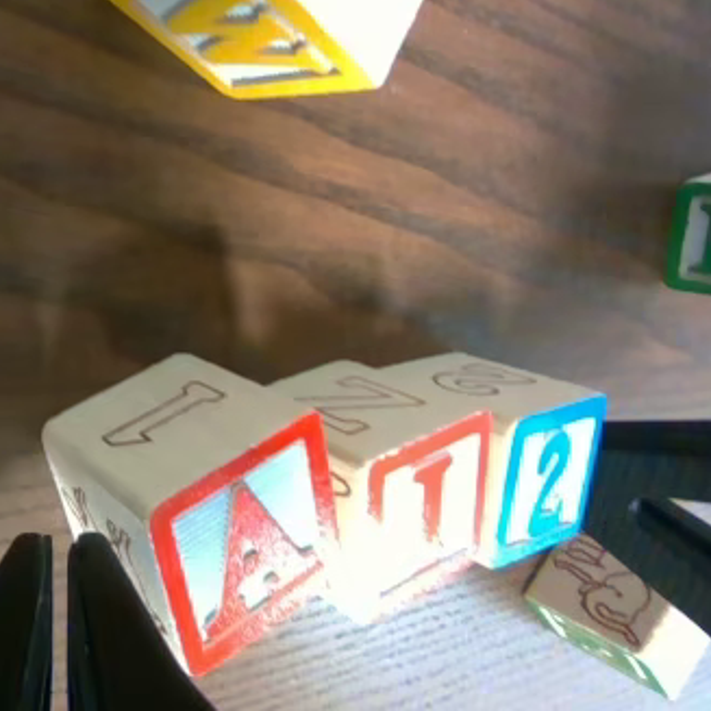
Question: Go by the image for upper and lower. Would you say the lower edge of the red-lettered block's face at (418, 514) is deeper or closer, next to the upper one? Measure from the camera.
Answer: deeper

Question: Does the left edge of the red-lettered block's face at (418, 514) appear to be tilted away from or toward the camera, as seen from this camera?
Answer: toward the camera

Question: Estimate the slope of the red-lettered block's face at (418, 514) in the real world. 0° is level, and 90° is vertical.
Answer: 3 deg

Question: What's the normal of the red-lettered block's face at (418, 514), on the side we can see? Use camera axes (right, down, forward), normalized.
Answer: (0.72, 0.28, -0.63)

